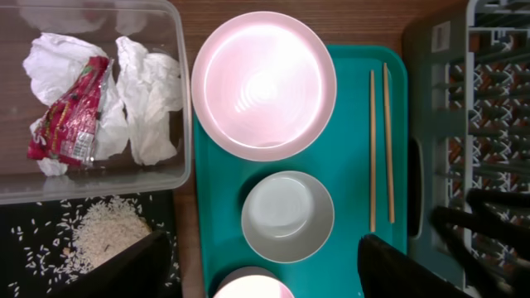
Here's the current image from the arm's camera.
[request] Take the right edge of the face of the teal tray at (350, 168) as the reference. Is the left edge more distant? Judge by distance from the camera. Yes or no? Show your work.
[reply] Normal (right, down, forward): (0.15, 0.08, -0.99)
Result: No
